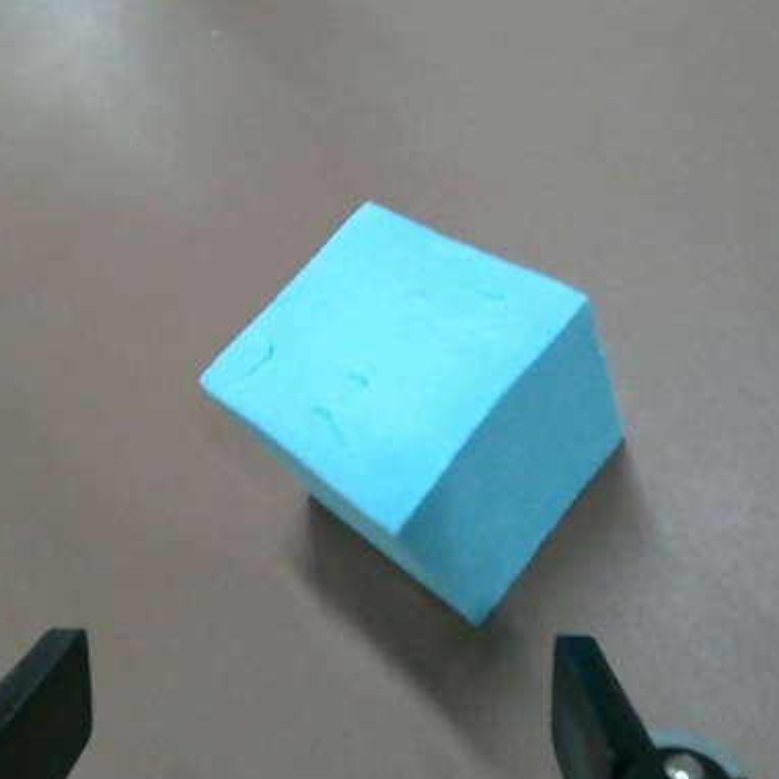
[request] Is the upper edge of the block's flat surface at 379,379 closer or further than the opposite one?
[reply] Further.
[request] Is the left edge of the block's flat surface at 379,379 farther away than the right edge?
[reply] Yes.
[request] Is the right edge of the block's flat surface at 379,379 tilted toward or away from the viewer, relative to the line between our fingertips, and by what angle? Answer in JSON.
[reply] {"direction": "toward", "degrees": 19}
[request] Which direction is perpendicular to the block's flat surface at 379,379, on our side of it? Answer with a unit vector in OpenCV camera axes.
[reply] [-0.32, -0.48, -0.81]
